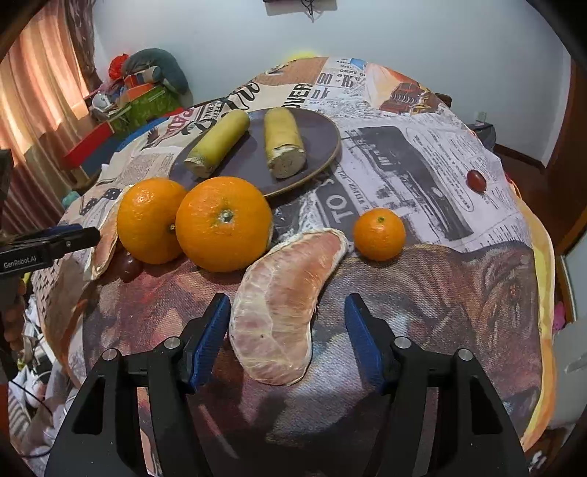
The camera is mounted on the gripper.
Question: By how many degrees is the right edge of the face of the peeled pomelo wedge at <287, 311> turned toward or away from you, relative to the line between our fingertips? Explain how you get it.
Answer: Normal (right, down, forward): [0.26, -0.48, -0.84]
Line between the fingertips: [1.00, 0.00, 0.03]
Result: 13 deg away from me

